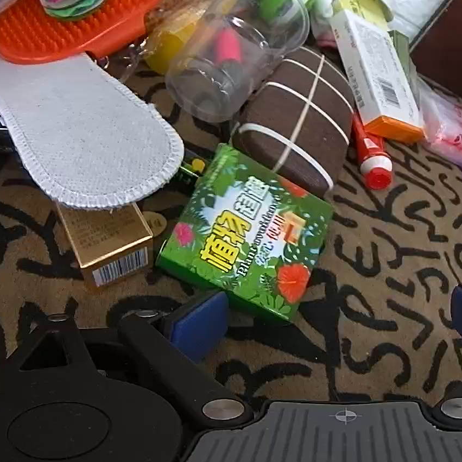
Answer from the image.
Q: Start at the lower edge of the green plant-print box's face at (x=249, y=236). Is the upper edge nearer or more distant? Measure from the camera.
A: More distant.
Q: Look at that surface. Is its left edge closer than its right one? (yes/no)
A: Yes.
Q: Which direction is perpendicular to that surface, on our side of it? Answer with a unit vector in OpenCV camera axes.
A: (0.29, -0.27, -0.92)
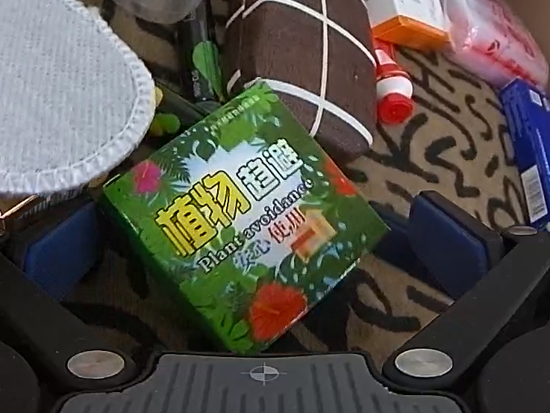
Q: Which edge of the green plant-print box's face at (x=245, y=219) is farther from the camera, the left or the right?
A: Right.
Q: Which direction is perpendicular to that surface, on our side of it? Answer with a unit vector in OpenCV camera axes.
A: (0.31, -0.18, -0.93)
